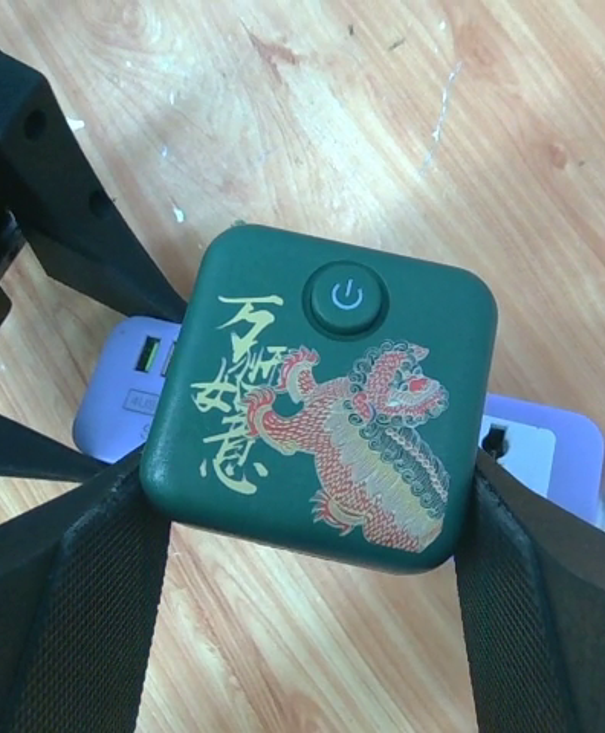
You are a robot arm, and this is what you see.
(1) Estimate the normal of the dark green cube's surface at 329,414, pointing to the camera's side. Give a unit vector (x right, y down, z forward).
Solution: x=-0.04, y=-0.25, z=-0.97
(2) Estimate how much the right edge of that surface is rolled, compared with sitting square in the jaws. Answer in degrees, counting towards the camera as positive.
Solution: -1
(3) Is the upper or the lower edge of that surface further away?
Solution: Upper
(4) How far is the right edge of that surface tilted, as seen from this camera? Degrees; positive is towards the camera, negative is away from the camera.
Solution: 0
